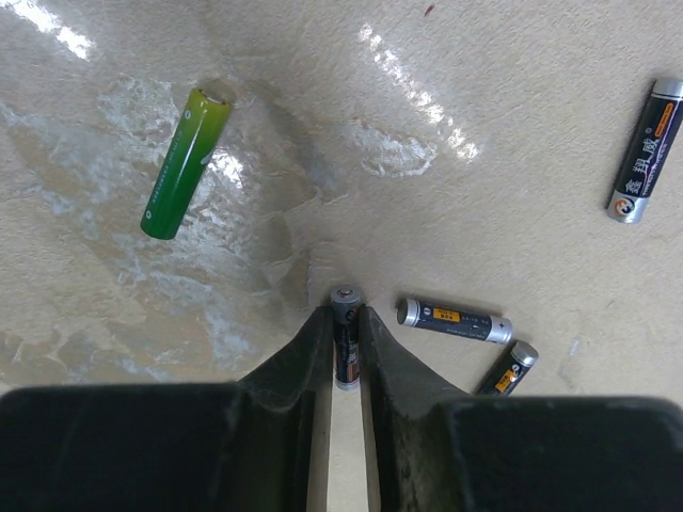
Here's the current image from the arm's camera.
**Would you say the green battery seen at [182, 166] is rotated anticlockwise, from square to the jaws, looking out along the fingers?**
no

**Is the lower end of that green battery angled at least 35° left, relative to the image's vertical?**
no

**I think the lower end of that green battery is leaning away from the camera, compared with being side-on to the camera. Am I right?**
yes

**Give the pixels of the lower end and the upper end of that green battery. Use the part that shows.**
[155, 238] and [211, 94]

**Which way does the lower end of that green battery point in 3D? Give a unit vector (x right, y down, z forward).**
(-0.48, 0.78, 0.40)

